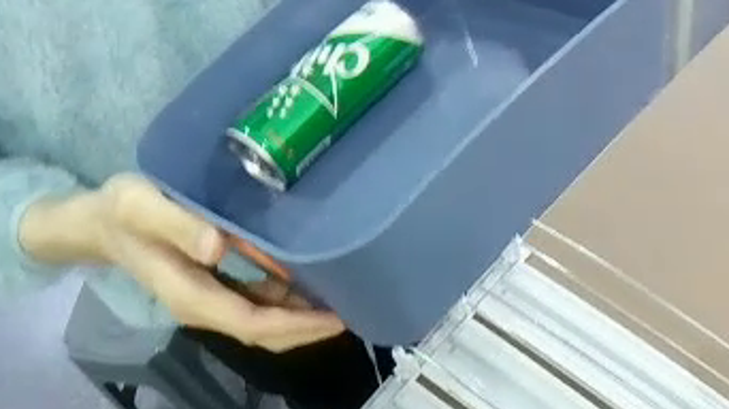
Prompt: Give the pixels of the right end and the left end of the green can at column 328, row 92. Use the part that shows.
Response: column 413, row 19 and column 247, row 170

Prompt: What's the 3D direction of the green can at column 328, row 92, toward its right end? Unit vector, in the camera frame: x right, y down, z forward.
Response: [0.66, -0.69, 0.28]

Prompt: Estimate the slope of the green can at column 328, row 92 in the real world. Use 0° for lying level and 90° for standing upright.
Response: 1 degree.

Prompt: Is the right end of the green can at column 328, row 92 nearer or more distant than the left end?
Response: More distant.

